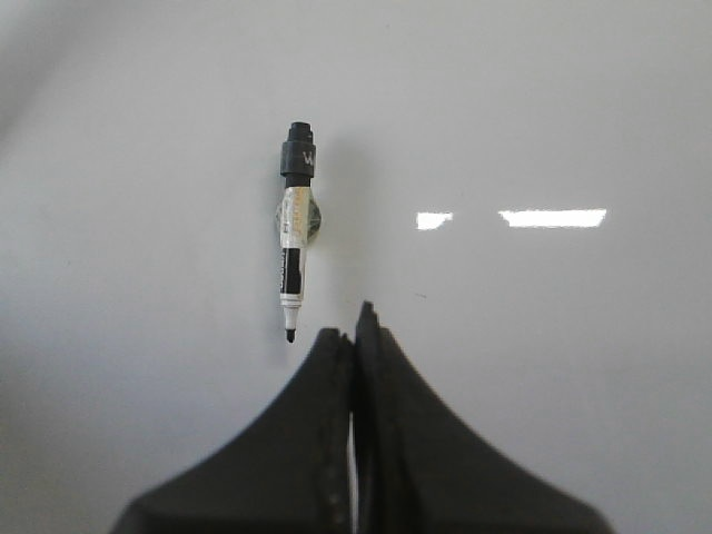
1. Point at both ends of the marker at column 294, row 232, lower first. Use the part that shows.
column 289, row 342 and column 299, row 122
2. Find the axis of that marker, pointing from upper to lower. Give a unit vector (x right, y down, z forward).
(-0.04, 1.00, -0.01)
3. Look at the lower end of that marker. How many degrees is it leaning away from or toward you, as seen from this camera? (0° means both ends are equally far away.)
4 degrees toward me.
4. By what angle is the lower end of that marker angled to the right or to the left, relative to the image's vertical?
3 degrees to the left.
